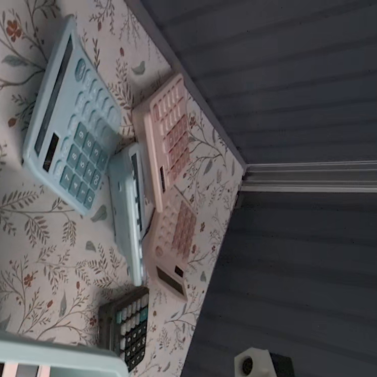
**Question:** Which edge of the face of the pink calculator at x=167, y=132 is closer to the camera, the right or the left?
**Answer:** Left.

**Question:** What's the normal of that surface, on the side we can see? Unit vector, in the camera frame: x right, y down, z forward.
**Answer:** (0.94, 0.01, -0.34)

